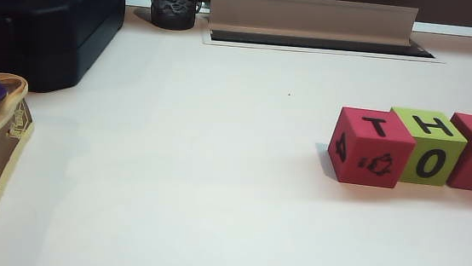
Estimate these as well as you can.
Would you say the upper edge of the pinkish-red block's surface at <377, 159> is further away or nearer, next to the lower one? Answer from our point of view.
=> Nearer.
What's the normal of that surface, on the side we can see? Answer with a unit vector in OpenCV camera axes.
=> (0.00, 0.53, -0.85)
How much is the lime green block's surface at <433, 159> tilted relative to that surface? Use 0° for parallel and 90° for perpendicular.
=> 1°.
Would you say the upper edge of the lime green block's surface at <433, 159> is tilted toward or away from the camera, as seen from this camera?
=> Toward the camera.
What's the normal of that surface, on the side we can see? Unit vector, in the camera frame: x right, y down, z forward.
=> (0.02, 0.54, -0.84)
